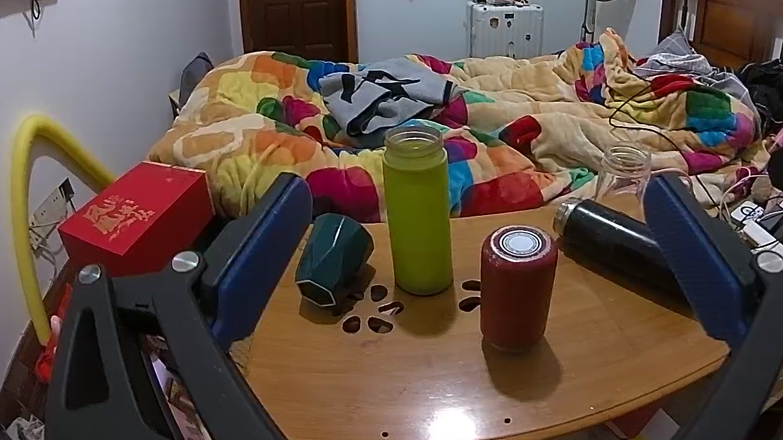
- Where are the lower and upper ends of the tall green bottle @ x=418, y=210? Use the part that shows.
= x=427, y=295 and x=411, y=123
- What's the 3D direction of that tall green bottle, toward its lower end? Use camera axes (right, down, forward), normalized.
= (0.09, 0.83, 0.55)
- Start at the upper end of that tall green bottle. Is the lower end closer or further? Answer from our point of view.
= further
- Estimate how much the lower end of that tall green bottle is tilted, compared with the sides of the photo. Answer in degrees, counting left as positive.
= -5
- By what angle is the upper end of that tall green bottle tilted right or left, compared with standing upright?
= left by 2 degrees
